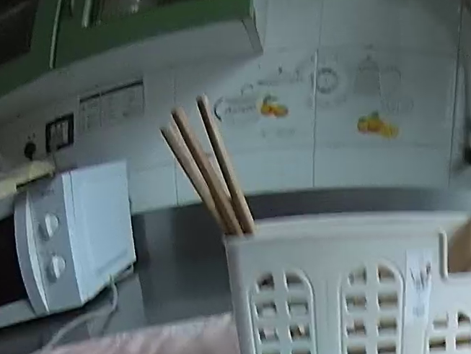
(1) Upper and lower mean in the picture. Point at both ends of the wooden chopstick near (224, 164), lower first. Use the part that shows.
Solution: (251, 234) and (201, 94)
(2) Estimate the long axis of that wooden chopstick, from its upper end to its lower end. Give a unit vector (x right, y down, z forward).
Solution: (0.37, 0.93, -0.03)
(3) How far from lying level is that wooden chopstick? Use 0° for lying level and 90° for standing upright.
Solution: 73 degrees.
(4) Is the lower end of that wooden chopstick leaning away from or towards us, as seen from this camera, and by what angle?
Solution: 4 degrees towards.
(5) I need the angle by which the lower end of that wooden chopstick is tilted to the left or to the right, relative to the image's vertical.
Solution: 20 degrees right.
